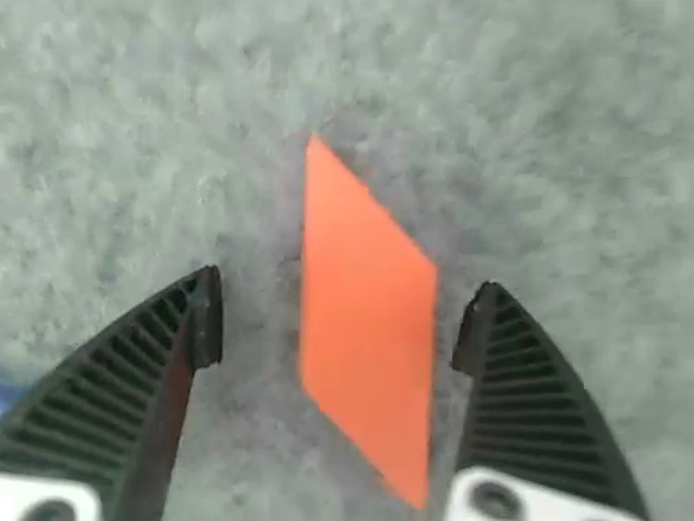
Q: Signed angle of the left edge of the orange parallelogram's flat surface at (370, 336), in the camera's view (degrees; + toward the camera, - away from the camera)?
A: 17
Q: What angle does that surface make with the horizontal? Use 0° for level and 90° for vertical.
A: 3°
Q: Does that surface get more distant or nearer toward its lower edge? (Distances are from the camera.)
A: More distant
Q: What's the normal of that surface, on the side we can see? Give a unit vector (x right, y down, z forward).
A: x=0.25, y=0.10, z=-0.96
